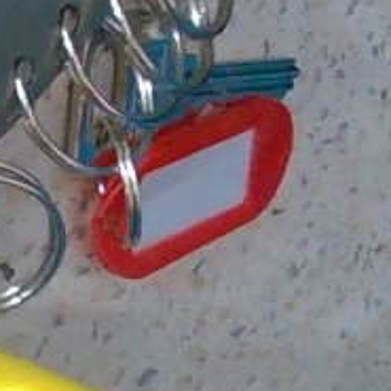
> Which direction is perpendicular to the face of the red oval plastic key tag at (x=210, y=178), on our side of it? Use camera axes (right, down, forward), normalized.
x=0.81, y=0.30, z=-0.50
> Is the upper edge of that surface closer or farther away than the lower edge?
Closer
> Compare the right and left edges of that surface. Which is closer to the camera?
The left edge
